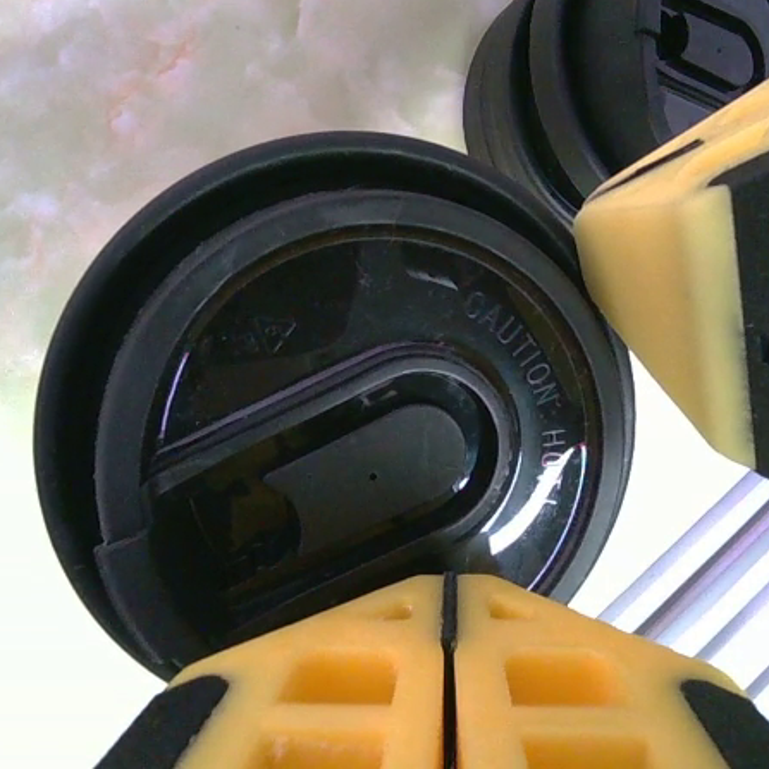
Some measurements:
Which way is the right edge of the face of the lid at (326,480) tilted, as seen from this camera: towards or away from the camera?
Away from the camera.

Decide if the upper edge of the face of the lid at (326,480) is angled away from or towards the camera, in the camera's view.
Towards the camera.

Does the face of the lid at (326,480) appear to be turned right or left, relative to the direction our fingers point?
Right.

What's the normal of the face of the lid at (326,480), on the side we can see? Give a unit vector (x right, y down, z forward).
(0.25, 0.11, -0.96)

